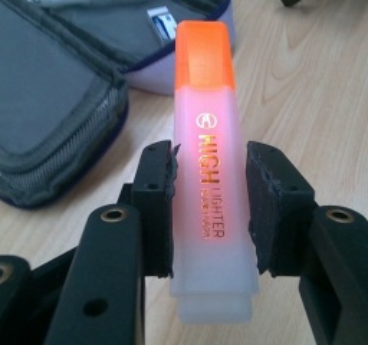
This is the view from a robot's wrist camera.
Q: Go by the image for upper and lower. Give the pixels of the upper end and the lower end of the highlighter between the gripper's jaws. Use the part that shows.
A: (200, 21) and (219, 322)
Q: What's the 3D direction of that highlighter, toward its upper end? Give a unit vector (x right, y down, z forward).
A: (-0.02, -0.90, 0.44)
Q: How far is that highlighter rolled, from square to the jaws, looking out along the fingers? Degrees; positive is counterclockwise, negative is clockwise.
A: 2
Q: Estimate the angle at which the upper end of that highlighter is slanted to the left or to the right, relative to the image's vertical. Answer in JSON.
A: {"direction": "left", "degrees": 3}
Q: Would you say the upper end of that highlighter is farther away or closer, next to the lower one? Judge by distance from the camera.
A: farther away
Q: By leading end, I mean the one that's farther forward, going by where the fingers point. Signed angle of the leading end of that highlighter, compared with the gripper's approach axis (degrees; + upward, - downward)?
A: 46
